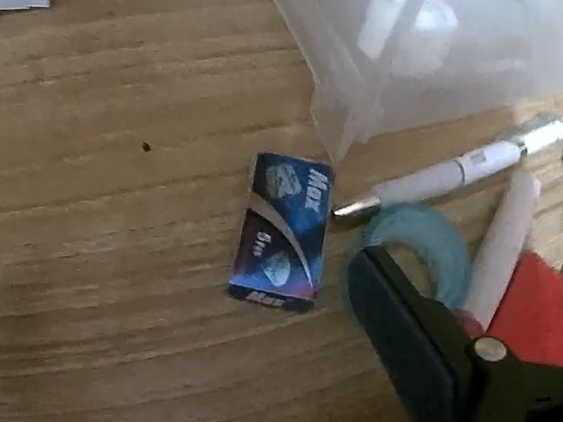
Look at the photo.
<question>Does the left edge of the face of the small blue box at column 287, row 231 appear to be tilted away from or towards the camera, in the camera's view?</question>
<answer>Towards the camera.</answer>
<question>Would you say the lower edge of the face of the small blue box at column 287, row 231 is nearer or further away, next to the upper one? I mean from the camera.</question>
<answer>Nearer.</answer>
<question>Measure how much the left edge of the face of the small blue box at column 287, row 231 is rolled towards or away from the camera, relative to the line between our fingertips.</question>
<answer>Away from the camera by 1°.</answer>
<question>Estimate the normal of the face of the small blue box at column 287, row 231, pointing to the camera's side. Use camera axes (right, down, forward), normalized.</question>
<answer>[0.20, -0.43, -0.88]</answer>
